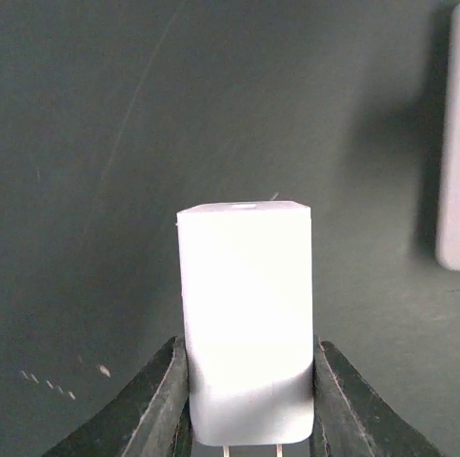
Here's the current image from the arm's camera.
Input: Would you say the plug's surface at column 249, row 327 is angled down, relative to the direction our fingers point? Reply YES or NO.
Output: NO
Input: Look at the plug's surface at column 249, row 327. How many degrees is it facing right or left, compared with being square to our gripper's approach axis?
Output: 1 deg left
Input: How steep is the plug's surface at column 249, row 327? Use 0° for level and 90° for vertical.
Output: 9 deg
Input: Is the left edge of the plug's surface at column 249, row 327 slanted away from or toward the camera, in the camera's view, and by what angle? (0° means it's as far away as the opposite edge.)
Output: 2 deg away from the camera
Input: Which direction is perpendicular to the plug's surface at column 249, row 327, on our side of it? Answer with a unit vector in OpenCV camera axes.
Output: (-0.08, 0.06, -1.00)
